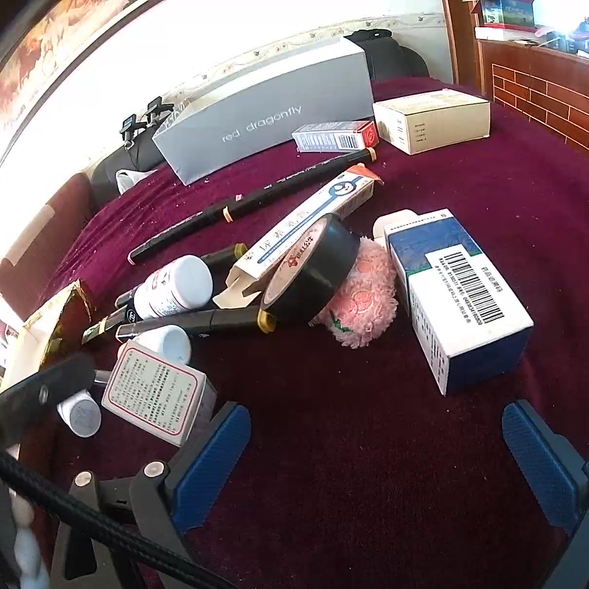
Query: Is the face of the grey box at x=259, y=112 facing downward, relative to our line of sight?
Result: yes
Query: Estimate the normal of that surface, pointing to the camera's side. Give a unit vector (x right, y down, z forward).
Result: (0.09, 0.83, -0.55)
